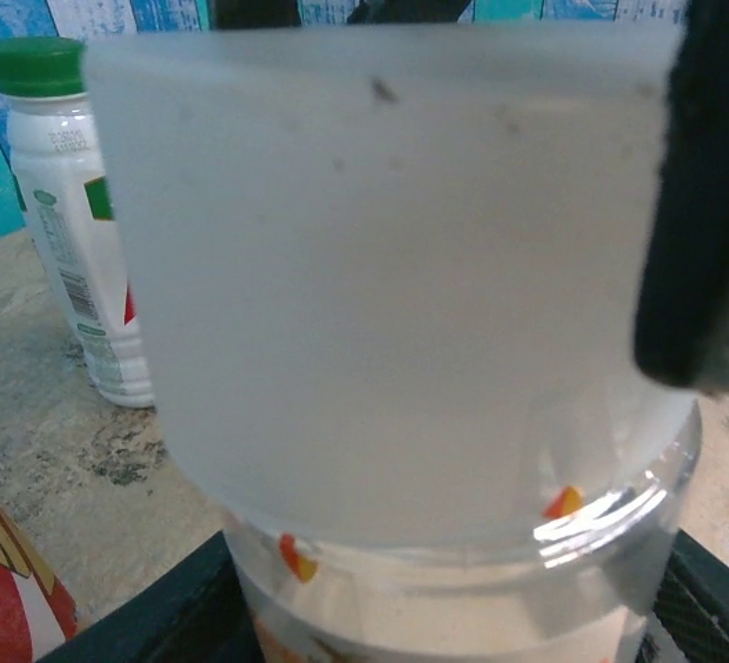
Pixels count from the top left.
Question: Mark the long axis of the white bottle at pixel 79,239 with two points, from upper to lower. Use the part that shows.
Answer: 22,34 and 125,411

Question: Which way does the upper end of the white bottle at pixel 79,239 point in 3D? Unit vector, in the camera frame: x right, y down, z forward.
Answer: [0.03, -0.85, -0.53]

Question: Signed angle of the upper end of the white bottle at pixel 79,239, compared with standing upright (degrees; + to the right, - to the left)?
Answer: 5

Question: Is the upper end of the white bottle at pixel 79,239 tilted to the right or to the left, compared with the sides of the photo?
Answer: To the left.

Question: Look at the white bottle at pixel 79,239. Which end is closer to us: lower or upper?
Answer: The upper end.

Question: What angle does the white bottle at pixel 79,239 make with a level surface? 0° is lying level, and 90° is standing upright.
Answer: 84°.

